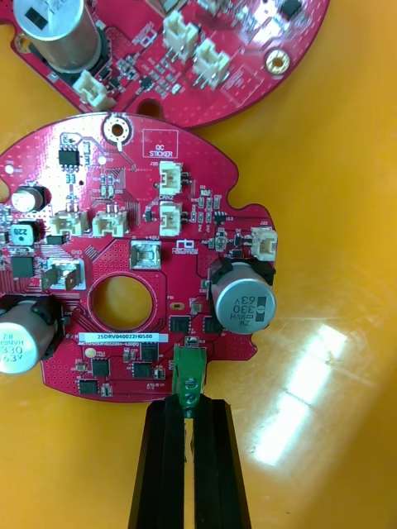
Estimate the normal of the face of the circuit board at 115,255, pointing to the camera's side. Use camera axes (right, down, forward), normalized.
[0.09, 0.31, -0.95]
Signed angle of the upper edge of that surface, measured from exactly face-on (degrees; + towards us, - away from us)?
16
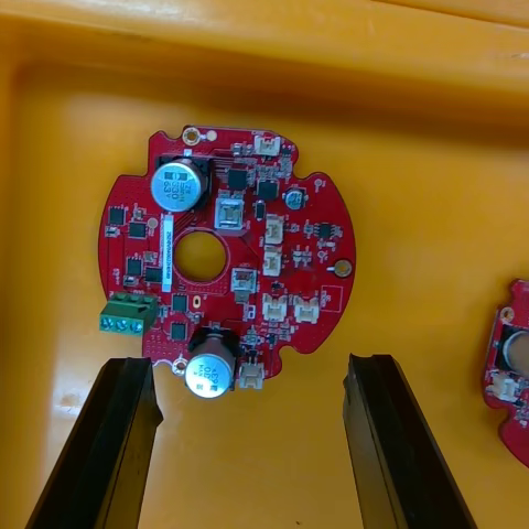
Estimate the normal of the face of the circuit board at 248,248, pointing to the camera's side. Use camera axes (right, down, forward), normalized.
[-0.04, 0.33, -0.94]
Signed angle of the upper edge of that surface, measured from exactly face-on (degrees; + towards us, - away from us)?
17
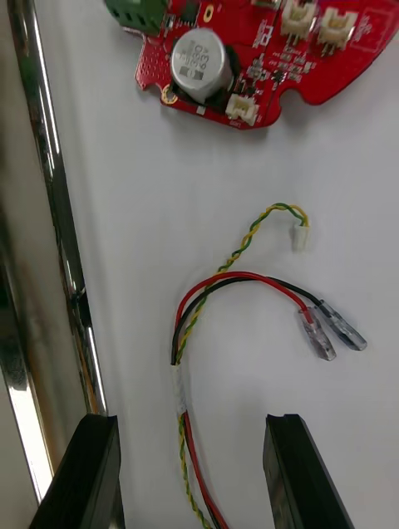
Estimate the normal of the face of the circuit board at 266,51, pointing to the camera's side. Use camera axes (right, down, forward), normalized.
[-0.29, 0.19, -0.94]
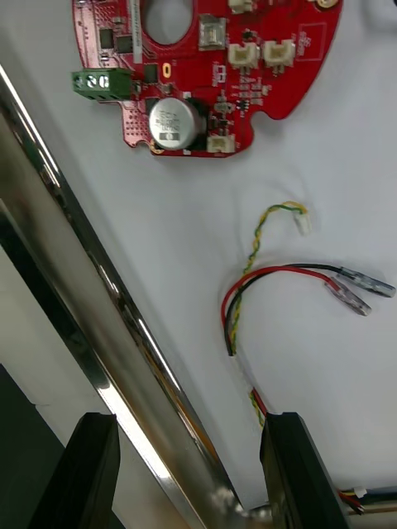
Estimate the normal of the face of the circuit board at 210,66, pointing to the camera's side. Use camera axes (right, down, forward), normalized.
[-0.32, 0.38, -0.87]
